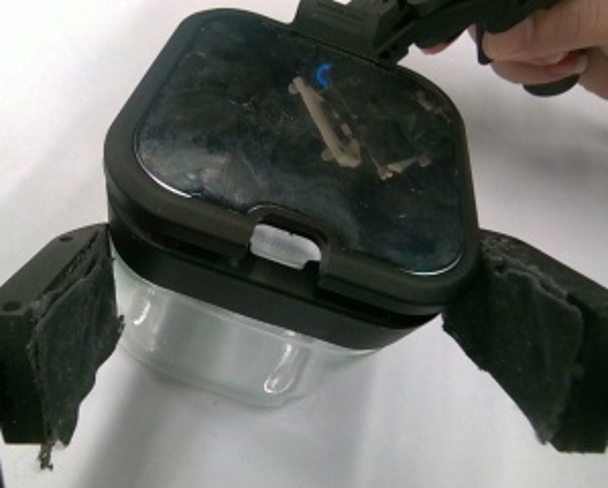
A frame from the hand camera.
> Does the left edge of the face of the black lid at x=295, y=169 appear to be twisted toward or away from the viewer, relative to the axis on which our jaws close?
toward the viewer
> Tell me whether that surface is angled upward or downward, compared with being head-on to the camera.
upward
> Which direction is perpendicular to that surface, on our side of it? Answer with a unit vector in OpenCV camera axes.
[0.29, -0.51, -0.81]
